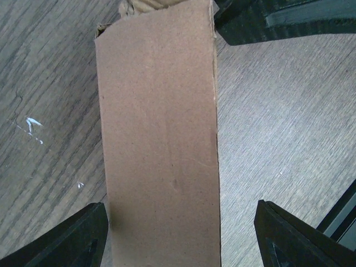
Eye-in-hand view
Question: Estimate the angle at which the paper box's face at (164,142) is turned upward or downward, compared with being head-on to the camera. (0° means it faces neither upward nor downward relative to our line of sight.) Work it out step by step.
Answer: Normal (right, down, forward): (-0.42, 0.12, -0.90)
Result: downward by 10 deg

